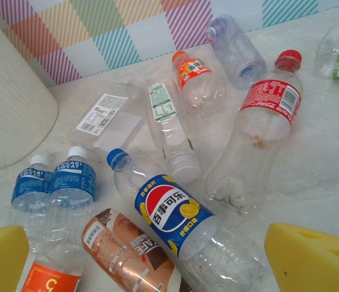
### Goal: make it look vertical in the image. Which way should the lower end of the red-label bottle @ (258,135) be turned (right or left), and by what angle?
turn it right by 23°

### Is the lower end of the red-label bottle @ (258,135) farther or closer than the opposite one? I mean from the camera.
closer

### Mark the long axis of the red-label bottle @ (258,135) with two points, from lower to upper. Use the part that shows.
(226,210) and (294,50)

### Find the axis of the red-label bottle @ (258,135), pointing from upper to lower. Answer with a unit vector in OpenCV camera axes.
x=-0.46, y=0.81, z=-0.36

